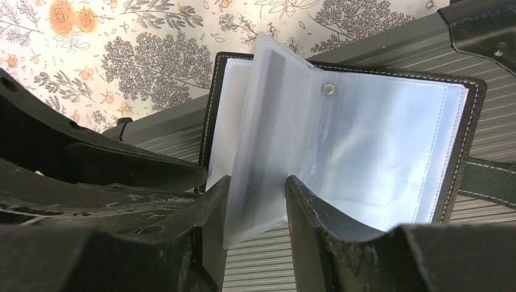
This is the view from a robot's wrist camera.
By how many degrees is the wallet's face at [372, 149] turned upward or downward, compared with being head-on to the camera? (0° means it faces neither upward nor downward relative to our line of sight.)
Down by 6°

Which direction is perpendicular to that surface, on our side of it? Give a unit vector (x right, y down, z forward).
[-0.27, 0.10, -0.96]

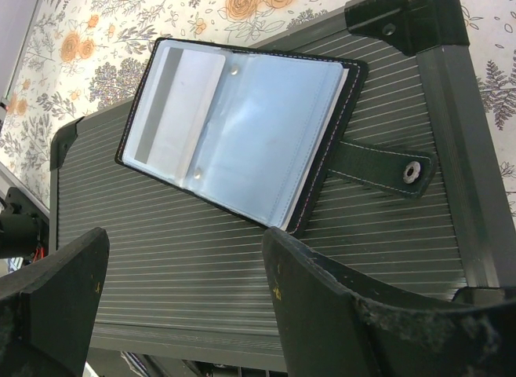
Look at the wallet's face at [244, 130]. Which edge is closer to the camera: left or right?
Right

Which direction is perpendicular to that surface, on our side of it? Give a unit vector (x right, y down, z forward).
[-0.36, -0.09, -0.93]

